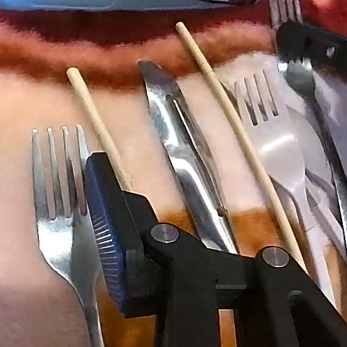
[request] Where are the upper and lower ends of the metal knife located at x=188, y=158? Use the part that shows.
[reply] x=146, y=58 and x=224, y=259
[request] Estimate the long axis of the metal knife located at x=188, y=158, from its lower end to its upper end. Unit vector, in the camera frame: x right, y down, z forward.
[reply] [-0.36, -0.91, 0.19]
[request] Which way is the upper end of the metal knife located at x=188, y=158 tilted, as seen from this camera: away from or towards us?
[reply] Away.
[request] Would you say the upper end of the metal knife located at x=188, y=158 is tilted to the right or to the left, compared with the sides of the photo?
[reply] Left.
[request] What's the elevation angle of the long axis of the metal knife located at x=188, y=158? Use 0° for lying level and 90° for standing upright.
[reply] 2 deg.
